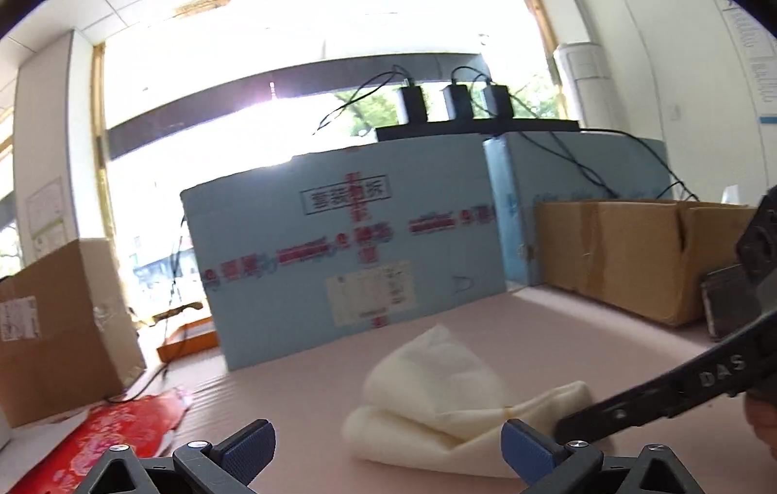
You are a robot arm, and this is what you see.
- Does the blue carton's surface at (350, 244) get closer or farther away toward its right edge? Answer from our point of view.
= Farther away.
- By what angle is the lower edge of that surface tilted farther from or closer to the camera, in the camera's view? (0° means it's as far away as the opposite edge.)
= 0°.
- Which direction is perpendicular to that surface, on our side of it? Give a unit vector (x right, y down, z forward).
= [0.27, 0.01, -0.96]
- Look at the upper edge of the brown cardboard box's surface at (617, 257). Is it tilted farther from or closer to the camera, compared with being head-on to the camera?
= Closer to the camera.
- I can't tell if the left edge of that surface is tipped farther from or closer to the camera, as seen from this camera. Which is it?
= Farther from the camera.
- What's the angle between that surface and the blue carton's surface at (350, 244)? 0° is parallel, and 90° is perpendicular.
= 83°.
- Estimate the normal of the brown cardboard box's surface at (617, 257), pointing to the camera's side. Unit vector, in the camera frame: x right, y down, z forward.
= [-0.96, 0.22, -0.14]
